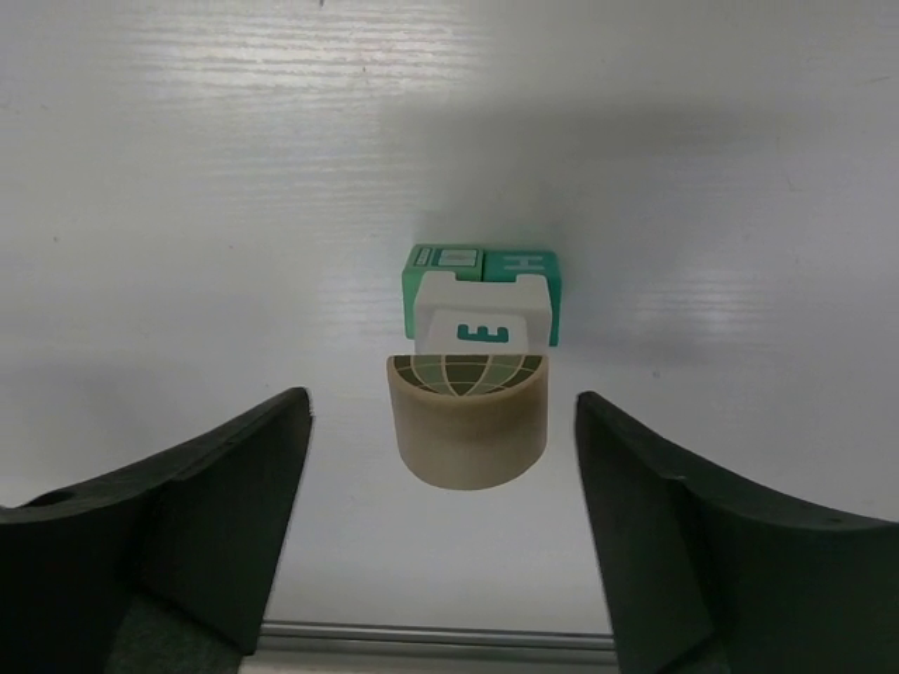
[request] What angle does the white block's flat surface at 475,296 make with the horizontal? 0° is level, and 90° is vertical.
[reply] 88°
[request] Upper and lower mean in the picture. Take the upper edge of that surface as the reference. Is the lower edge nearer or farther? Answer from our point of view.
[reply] nearer
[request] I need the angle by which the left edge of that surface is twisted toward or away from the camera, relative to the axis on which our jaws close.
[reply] 2° toward the camera
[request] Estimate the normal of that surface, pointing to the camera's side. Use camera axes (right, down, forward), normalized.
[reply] [0.02, -0.86, -0.51]
